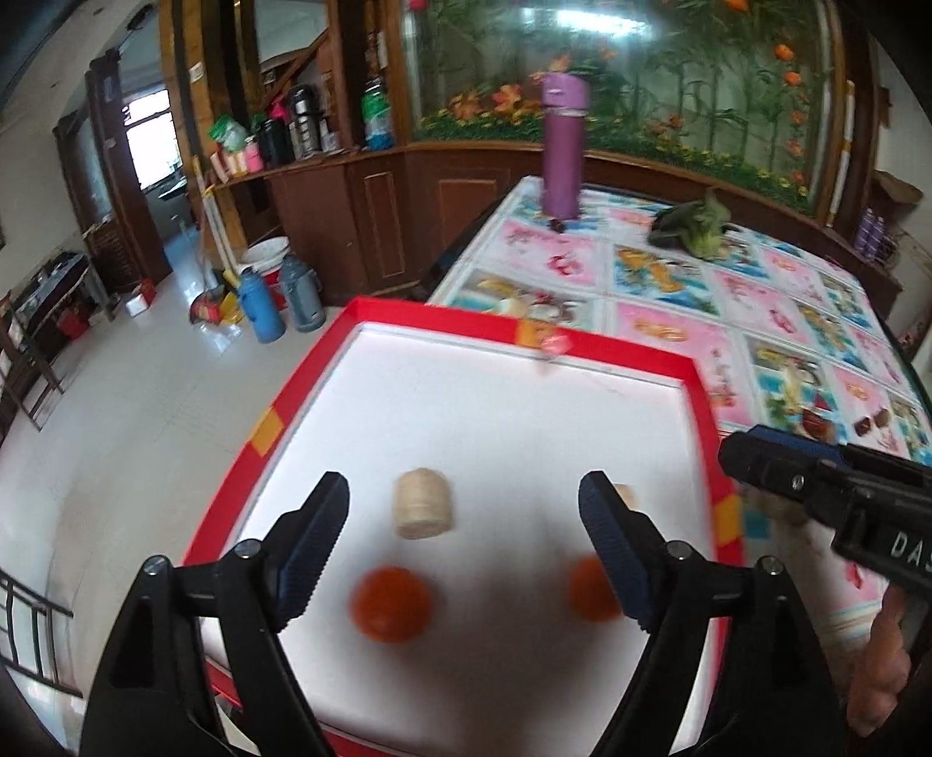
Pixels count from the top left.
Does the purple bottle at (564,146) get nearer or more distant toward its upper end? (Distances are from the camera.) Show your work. Ends: upper (566,73); lower (559,219)
Axis, lower to upper (right, down, forward): [-0.04, -0.68, -0.73]
Result: nearer
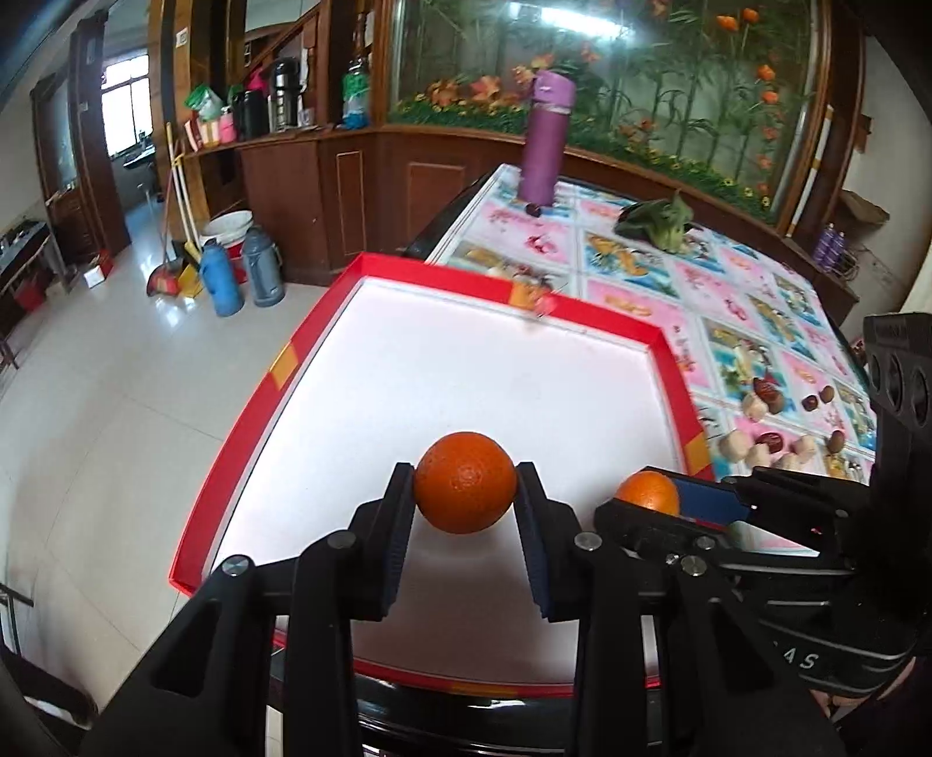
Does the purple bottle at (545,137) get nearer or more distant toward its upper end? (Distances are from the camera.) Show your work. Ends: upper (556,72); lower (534,205)
Axis, lower to upper (right, down, forward): [0.08, -0.66, -0.75]
Result: nearer
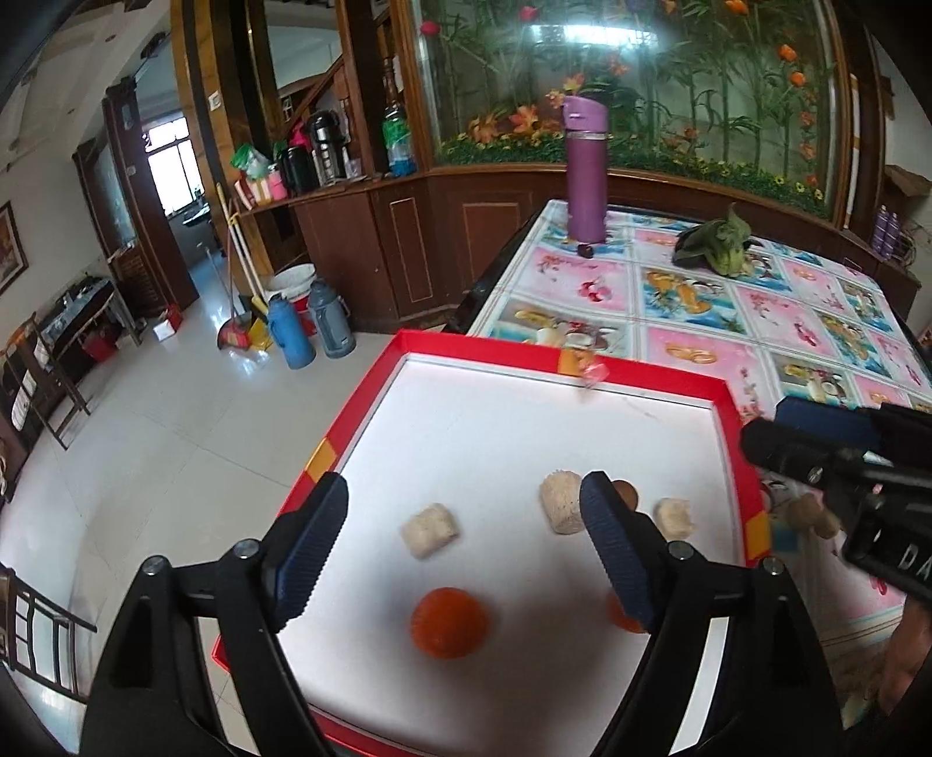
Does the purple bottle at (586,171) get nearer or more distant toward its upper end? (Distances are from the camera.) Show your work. Ends: upper (583,95); lower (585,248)
Axis, lower to upper (right, down, forward): [-0.12, -0.73, -0.68]
Result: nearer
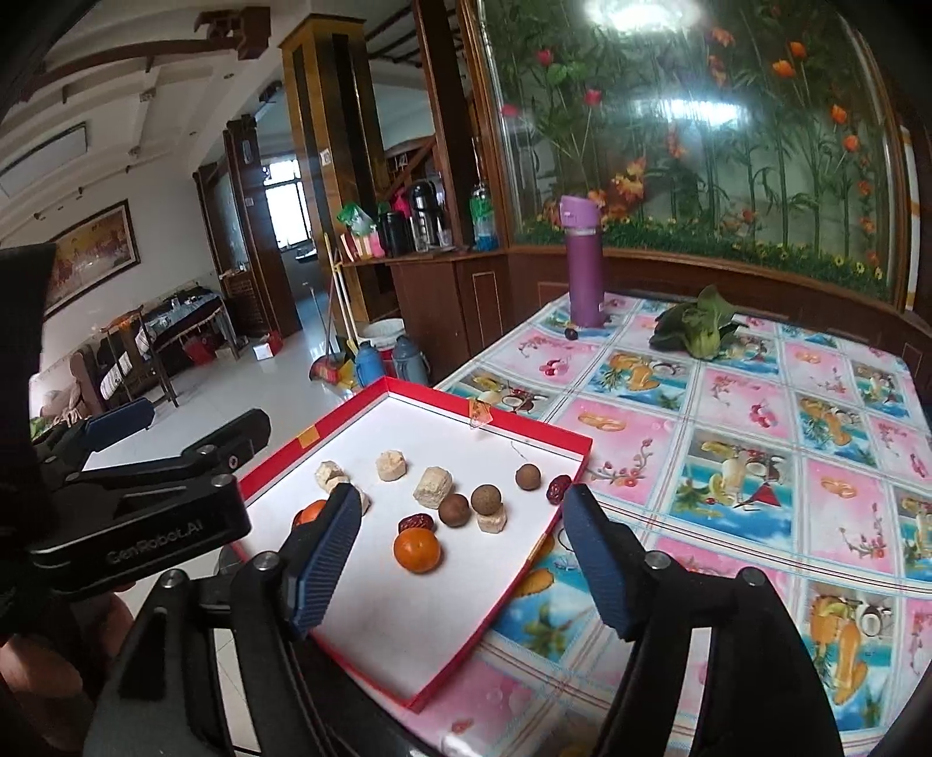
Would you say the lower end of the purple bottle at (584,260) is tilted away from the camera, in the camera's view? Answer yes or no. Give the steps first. Ends: lower (586,326); upper (580,195)
Axis, upper to lower (right, down, forward): [0.14, 0.86, 0.48]
Result: yes
